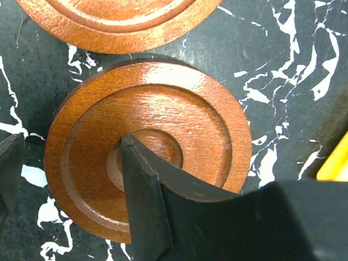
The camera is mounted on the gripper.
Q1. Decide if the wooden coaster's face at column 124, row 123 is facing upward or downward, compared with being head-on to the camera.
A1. down

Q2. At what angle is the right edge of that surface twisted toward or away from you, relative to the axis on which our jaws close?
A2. 2° toward

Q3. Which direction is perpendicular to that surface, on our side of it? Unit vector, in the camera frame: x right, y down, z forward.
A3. x=0.25, y=0.40, z=-0.88

